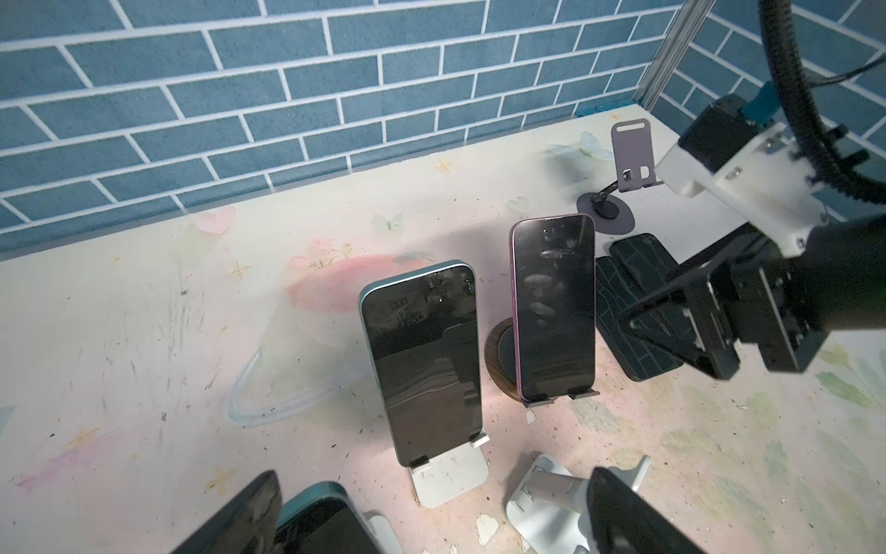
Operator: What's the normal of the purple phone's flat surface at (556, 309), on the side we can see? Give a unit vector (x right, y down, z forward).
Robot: (0.16, 0.15, -0.98)
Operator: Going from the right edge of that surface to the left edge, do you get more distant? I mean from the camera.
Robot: no
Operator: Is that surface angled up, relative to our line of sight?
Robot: no
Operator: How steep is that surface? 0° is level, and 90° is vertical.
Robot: 44°
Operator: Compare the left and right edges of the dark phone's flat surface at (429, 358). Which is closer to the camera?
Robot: left
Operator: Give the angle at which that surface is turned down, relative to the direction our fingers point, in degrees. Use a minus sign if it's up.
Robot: 0
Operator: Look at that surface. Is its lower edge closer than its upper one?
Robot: no
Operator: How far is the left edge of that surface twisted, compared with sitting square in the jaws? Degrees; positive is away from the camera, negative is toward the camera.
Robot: -20
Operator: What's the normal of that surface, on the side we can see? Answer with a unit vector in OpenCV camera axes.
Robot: (0.38, 0.38, -0.84)
